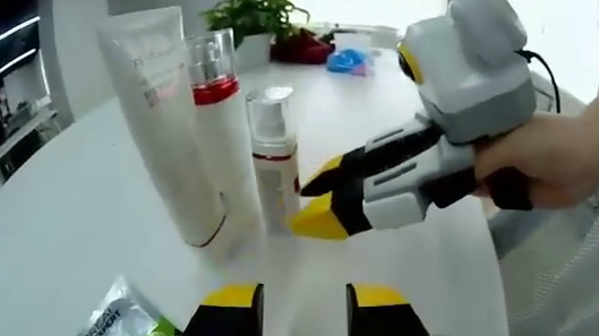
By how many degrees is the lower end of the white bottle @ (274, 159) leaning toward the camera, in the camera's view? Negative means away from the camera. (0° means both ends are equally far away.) -31
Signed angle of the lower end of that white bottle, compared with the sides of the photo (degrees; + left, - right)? -6
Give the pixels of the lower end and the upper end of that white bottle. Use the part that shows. (282, 231) and (267, 87)
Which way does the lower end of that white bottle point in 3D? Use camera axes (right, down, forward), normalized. x=0.03, y=0.86, z=0.51
